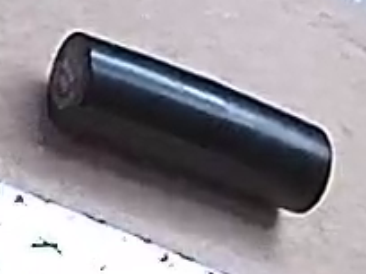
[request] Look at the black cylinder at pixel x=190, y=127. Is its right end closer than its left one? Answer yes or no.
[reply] No
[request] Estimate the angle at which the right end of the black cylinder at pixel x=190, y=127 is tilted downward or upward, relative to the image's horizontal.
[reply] Down by 22 degrees
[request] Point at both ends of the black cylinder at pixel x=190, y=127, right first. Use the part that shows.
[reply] x=328, y=187 and x=48, y=74
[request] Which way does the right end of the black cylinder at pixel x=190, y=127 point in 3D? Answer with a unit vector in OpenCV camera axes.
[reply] (0.83, 0.28, 0.48)
